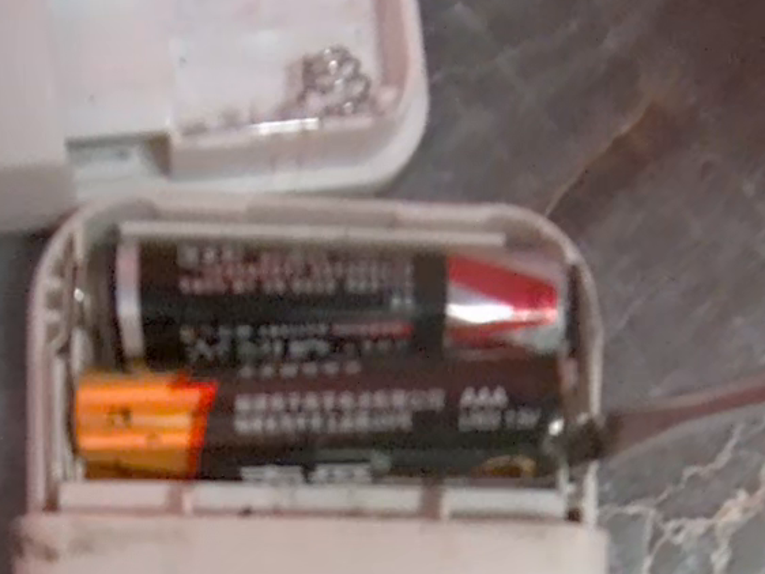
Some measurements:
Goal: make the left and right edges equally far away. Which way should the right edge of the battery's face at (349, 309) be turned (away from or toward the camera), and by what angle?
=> turn it 5 deg toward the camera
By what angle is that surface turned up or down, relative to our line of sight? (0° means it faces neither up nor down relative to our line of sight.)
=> 21 deg up
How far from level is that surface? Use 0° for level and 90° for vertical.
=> 6 deg
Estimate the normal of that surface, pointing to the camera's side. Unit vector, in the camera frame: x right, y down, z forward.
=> (0.11, -0.37, -0.92)
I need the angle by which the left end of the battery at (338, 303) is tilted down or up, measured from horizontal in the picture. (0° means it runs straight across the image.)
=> 1 deg down
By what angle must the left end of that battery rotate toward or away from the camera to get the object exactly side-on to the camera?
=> turn it 4 deg away from the camera
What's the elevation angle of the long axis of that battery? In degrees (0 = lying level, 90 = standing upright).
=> 6 deg
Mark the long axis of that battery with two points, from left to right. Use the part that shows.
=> (112, 307) and (568, 299)
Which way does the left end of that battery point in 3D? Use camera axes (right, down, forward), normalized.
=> (-0.99, 0.00, -0.11)
